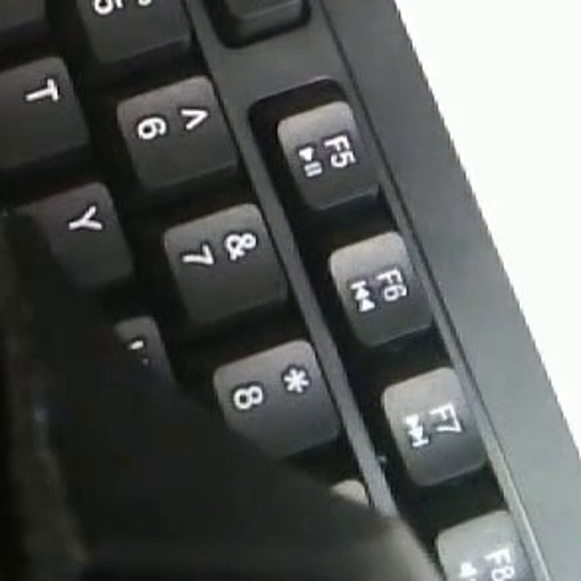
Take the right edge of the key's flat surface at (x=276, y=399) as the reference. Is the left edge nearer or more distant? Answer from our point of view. Nearer
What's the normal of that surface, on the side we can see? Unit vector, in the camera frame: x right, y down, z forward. (0.34, 0.06, -0.94)
